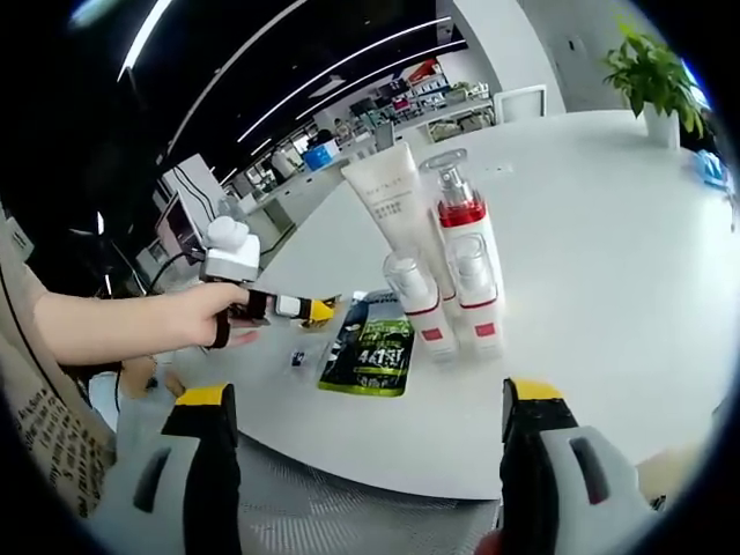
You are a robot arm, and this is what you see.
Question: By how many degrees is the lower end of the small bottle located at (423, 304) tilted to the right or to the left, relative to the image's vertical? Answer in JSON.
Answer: {"direction": "right", "degrees": 26}

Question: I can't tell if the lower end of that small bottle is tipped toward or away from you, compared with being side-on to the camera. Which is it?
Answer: Away

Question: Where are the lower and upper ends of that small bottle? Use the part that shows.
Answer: (448, 358) and (396, 250)

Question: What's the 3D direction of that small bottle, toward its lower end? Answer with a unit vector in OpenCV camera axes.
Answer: [0.46, 0.78, 0.43]

